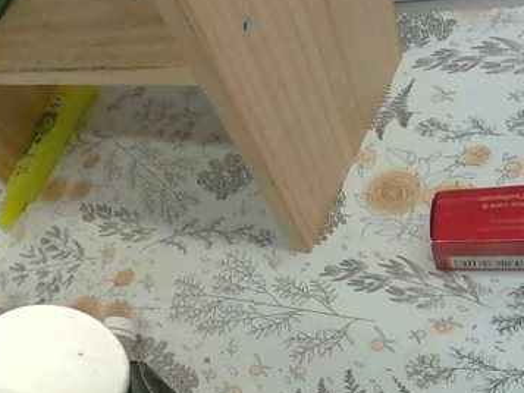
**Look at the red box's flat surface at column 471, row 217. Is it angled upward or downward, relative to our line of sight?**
Upward.

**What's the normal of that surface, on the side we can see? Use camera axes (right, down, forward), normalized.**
(-0.32, -0.50, -0.81)

